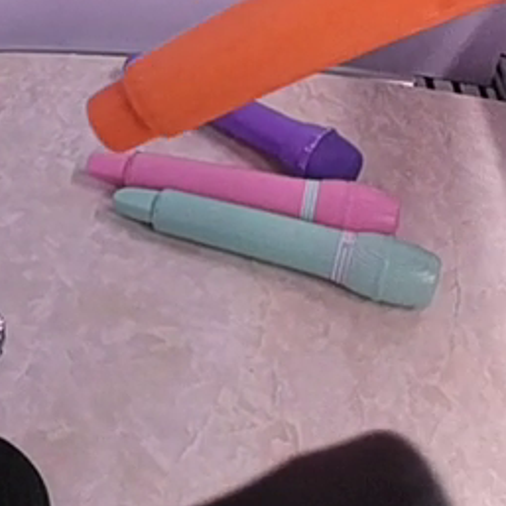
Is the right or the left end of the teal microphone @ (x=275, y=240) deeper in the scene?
the left end
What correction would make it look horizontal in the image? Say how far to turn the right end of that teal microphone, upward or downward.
turn it 15 degrees upward
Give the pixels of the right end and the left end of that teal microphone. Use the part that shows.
(x=436, y=286) and (x=114, y=197)
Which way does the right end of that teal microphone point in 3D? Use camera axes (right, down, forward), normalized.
[0.95, 0.26, -0.17]
